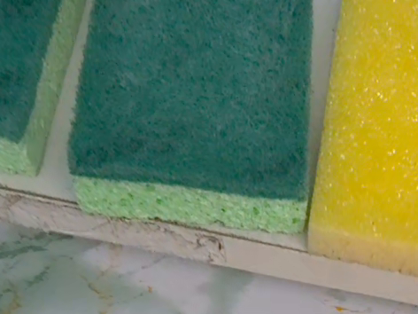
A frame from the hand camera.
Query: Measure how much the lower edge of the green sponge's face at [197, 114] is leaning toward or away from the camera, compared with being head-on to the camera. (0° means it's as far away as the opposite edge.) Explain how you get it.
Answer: Normal (right, down, forward): (-0.04, -0.71, -0.71)
Result: toward by 48°
